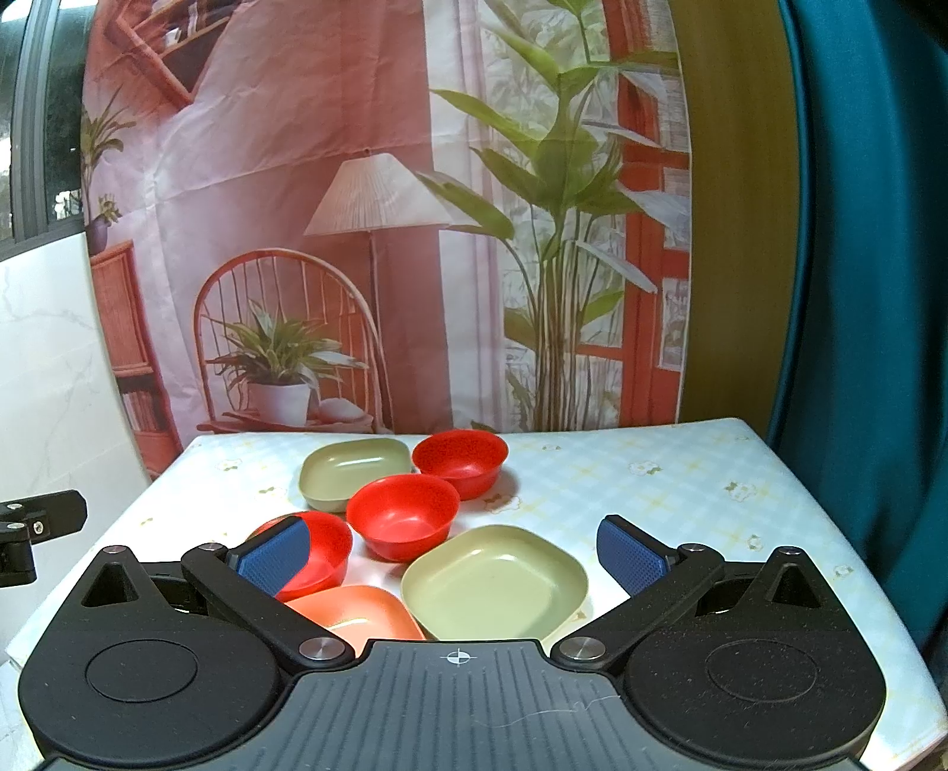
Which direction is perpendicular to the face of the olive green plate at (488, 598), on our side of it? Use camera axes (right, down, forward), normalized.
[-0.07, -0.91, -0.41]
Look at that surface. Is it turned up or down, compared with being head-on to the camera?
Up
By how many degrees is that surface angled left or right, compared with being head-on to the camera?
3 deg left
